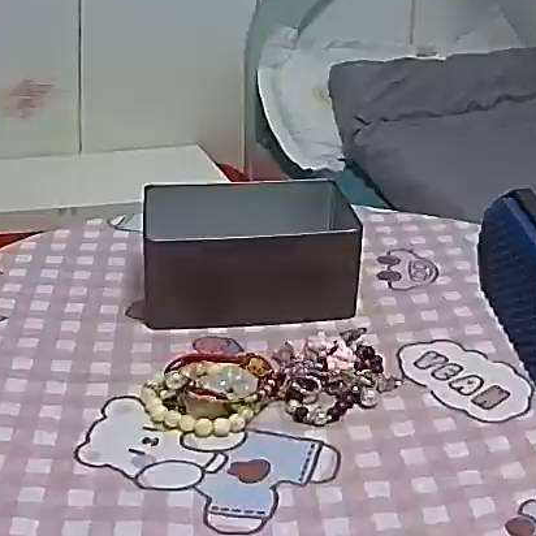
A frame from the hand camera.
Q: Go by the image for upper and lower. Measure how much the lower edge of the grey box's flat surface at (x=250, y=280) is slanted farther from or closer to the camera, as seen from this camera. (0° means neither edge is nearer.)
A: 29 deg farther
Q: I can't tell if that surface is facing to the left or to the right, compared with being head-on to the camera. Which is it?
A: right
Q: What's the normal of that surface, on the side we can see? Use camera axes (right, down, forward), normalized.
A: x=0.15, y=0.46, z=-0.87
